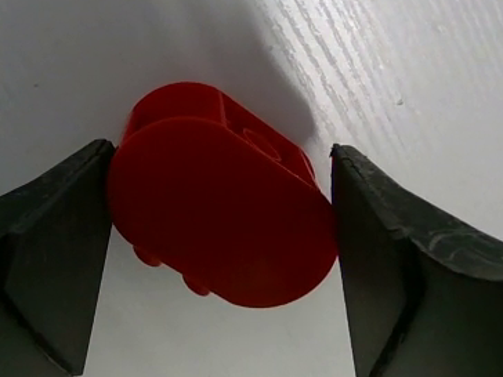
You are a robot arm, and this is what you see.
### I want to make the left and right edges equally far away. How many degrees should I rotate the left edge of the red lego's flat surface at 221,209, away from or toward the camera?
0°

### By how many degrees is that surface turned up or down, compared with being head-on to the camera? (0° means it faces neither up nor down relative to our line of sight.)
down by 27°

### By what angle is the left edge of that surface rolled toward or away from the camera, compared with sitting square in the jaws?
toward by 3°

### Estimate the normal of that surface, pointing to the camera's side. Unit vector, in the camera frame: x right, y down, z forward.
[0.05, 0.43, -0.90]

